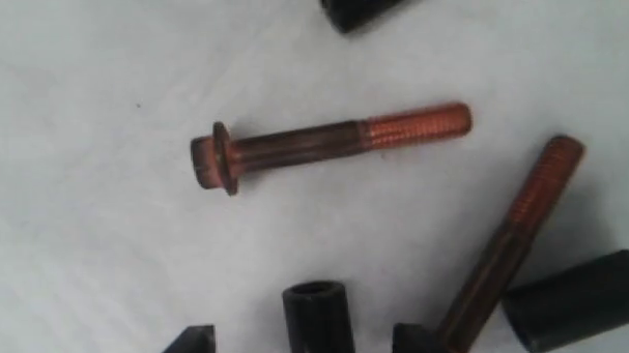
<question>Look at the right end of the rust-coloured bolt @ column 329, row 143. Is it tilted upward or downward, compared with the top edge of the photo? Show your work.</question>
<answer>Ends: right column 471, row 116; left column 194, row 167
Result: up</answer>
